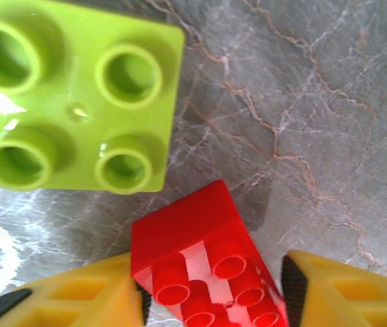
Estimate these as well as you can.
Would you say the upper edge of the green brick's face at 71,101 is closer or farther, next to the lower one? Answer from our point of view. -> closer
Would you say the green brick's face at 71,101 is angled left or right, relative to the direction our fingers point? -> right
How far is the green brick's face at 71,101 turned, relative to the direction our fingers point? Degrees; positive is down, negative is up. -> 3
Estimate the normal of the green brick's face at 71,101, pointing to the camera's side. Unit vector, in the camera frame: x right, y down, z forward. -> [0.18, 0.46, -0.87]
